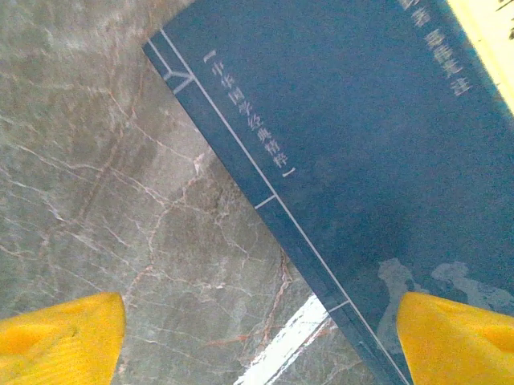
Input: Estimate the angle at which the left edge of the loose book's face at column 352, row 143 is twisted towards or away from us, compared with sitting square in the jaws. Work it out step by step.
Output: Normal (right, down, forward): [-0.09, 0.22, -0.97]
Line between the fingertips: [1.00, 0.00, -0.01]
Result: 4 degrees away from us
